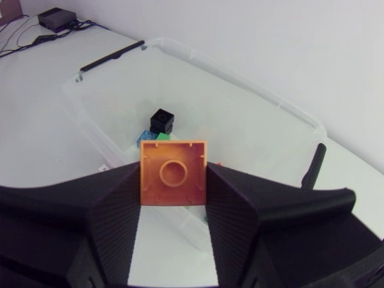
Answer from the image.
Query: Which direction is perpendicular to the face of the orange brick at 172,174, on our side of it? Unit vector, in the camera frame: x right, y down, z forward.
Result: (0.08, -0.08, -0.99)
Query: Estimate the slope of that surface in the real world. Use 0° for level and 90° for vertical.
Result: 31 degrees
